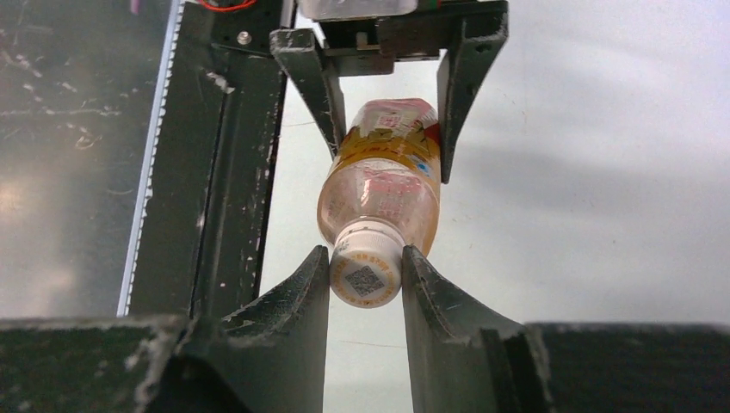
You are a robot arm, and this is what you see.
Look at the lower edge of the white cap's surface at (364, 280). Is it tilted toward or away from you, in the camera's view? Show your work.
Normal (right, down, forward): (-0.02, 0.40, -0.92)
Result: away from me
